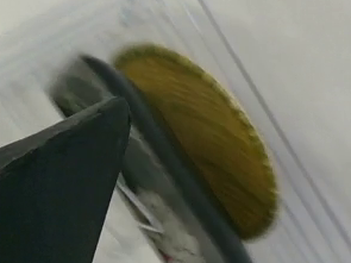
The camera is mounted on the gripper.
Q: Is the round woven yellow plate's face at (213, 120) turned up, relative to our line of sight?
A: no
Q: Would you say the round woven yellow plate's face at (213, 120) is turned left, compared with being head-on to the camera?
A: yes
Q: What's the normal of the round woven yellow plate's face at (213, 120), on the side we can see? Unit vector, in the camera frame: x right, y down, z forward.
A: x=-0.72, y=0.50, z=-0.49
